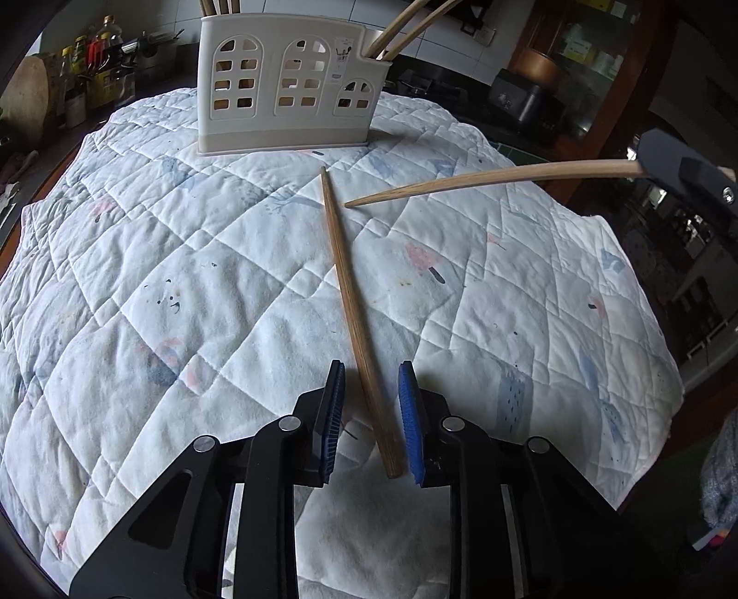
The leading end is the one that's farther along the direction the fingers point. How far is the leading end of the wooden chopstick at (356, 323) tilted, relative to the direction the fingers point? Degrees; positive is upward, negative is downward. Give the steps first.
Ends: upper (322, 167); lower (395, 477)
Axis, lower to upper (right, down, forward): [-0.22, -0.81, 0.54]
Fingers: [0.00, -0.27, 0.96]
Result: 41
